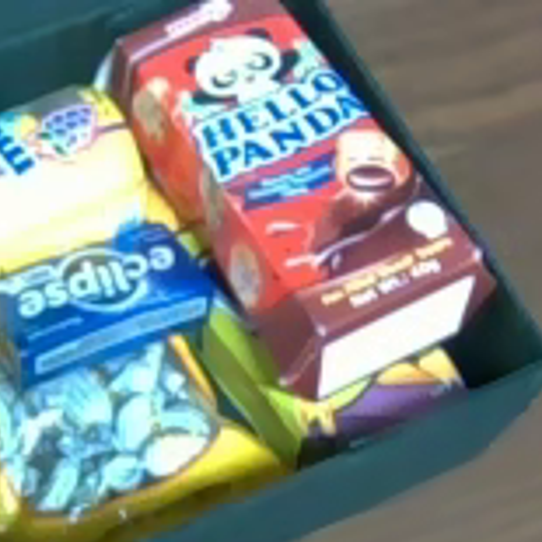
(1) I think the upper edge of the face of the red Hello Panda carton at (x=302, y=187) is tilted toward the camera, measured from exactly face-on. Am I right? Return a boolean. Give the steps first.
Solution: Normal (right, down, forward): [0.05, -0.58, -0.81]
Result: False
